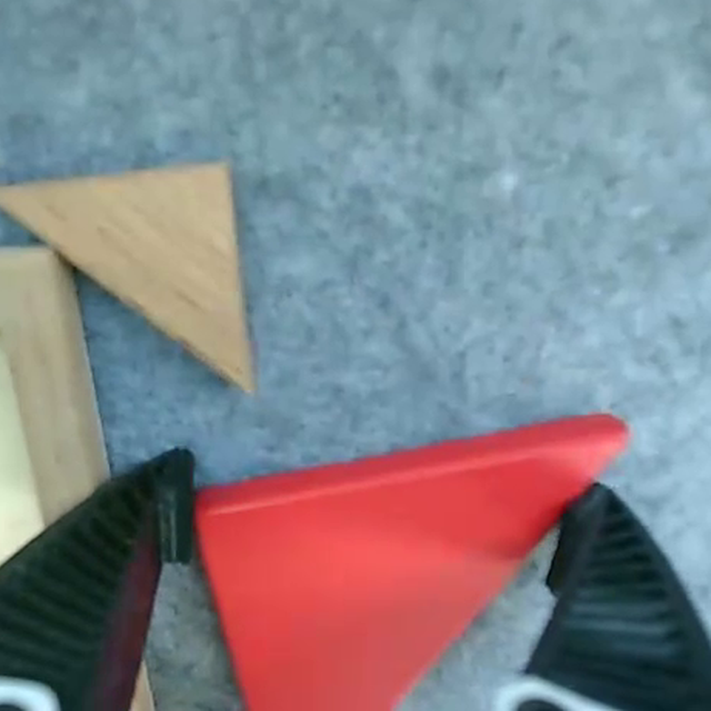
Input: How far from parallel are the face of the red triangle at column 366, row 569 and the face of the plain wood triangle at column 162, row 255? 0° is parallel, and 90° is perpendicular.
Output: 4 degrees.
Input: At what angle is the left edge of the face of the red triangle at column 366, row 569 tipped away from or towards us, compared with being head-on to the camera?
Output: 9 degrees towards.
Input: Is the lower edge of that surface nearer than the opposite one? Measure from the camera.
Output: No.
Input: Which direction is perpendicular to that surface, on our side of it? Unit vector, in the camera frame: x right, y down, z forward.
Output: [0.13, 0.39, -0.91]
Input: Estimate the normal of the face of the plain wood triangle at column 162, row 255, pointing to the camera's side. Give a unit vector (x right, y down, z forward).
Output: [0.14, 0.32, -0.94]
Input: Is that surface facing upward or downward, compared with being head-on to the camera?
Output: Down.
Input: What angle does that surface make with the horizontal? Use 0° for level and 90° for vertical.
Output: 2 degrees.
